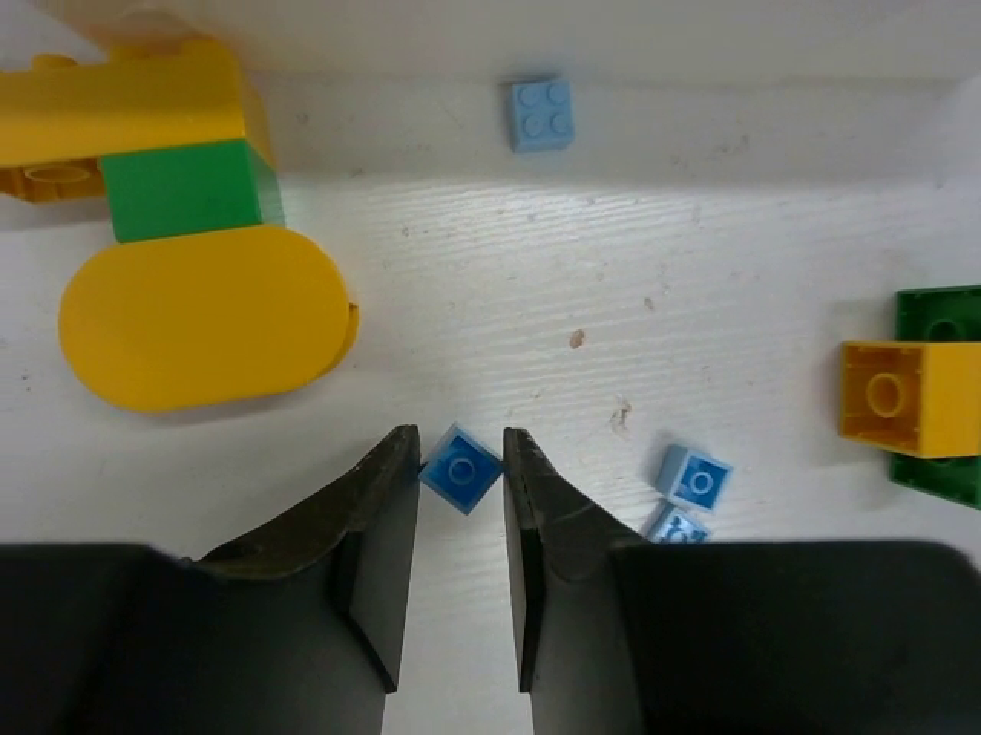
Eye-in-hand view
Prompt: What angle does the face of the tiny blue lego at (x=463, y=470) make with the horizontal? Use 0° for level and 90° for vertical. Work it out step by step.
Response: Normal (right, down, forward): (0.03, 0.05, -1.00)
Up: (0.14, 0.07, -0.99)
Result: 6°

